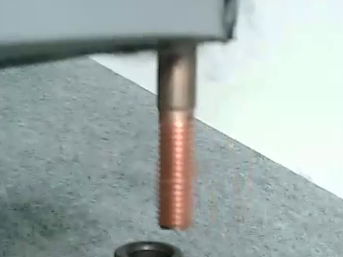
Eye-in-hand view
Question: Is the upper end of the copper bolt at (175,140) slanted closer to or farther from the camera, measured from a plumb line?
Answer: Farther from the camera

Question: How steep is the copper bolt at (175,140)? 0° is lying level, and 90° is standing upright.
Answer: 56°

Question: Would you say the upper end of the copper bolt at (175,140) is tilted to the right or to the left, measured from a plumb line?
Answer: To the left

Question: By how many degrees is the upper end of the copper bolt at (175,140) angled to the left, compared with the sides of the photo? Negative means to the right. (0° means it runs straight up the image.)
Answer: -1

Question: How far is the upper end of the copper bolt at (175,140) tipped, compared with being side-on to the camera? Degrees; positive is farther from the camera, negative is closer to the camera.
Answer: 6

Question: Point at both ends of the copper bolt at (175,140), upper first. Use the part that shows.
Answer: (177,45) and (173,229)

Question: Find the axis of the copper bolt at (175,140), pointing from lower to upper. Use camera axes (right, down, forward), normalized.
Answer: [0.02, -0.99, 0.13]

